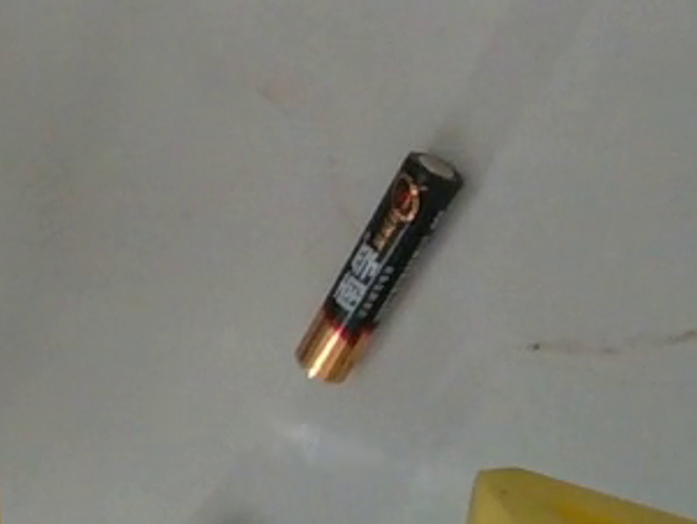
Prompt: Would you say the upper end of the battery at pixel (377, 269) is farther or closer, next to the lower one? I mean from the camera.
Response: Closer.

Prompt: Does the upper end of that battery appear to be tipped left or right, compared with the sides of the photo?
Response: Right.

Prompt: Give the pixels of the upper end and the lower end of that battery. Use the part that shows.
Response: (441, 158) and (313, 380)

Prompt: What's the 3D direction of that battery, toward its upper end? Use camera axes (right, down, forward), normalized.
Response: (0.45, -0.80, -0.41)

